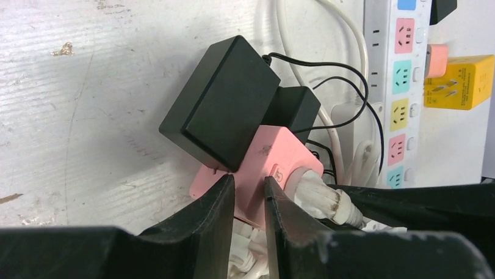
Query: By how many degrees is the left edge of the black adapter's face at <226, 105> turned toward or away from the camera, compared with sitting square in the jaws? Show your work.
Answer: Normal (right, down, forward): x=0.61, y=0.01, z=-0.79
Line between the fingertips: x=1.00, y=0.01, z=-0.05
Result: toward by 41 deg
